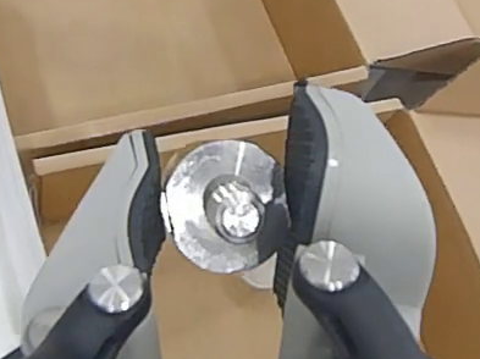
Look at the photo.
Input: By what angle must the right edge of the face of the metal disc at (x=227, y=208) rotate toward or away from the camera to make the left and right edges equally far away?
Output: Turn it 2° away from the camera.
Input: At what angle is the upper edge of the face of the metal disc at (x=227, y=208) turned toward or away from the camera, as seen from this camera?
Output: 3° away.
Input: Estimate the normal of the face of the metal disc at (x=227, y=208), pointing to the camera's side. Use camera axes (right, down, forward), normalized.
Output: (-0.02, -0.10, -0.99)
